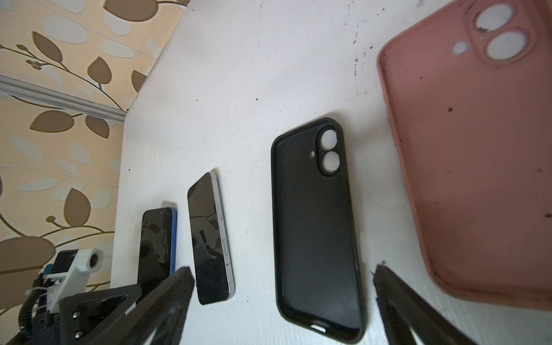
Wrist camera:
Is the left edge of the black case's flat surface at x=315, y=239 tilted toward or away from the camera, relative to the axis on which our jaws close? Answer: away
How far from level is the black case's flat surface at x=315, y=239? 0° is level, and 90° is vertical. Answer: 0°
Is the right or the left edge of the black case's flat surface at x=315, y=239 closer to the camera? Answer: right
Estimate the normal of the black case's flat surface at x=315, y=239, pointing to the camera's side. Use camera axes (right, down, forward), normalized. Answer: x=-0.67, y=-0.12, z=-0.73
